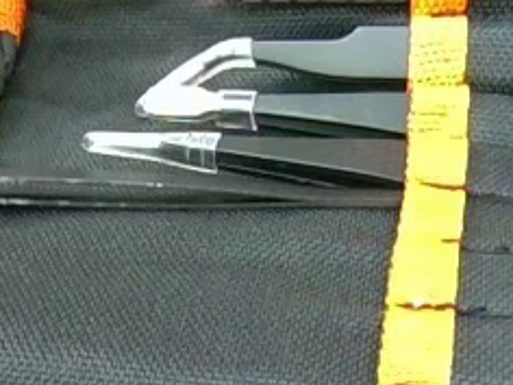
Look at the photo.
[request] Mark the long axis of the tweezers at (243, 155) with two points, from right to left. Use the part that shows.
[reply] (405, 169) and (83, 142)
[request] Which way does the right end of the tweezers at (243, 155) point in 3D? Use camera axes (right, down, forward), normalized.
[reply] [0.96, 0.10, -0.26]
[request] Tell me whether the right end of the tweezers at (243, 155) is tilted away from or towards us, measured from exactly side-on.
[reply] Towards
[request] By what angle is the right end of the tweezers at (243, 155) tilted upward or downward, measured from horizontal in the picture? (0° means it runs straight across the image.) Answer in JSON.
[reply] {"direction": "down", "degrees": 5}
